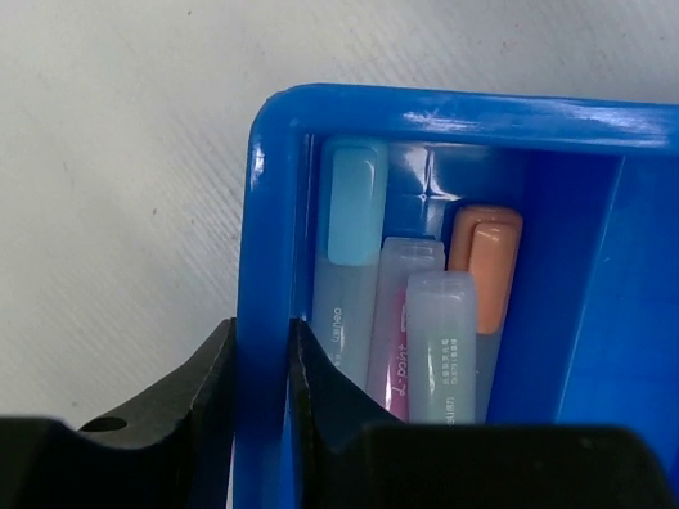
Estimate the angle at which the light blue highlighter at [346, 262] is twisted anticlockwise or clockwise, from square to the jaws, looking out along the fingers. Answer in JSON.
{"direction": "clockwise", "degrees": 1}
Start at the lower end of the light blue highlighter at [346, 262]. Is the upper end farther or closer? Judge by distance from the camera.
Closer
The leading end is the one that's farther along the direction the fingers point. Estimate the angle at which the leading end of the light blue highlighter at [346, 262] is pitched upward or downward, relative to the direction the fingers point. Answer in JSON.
{"direction": "up", "degrees": 60}
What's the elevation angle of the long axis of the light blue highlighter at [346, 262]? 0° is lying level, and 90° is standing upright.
4°
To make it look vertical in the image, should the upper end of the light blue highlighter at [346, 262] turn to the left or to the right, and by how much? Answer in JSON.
{"turn": "left", "degrees": 4}
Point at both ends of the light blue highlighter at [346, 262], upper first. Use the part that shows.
[355, 137] and [337, 386]
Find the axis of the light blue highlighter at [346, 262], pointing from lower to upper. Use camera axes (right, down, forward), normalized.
[0.06, -0.95, -0.31]
